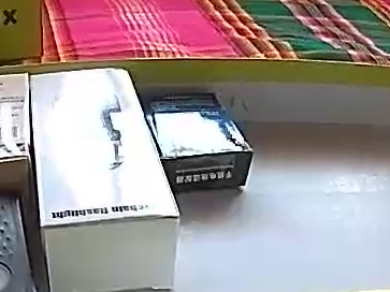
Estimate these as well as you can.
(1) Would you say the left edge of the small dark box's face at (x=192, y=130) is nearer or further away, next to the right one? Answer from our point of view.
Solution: Nearer
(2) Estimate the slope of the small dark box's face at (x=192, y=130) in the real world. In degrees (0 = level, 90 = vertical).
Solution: 0°
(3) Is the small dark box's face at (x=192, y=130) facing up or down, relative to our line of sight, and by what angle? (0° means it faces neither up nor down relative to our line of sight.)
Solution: Up by 60°
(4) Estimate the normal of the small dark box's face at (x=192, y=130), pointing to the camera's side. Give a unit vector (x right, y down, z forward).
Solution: [0.09, -0.85, -0.52]
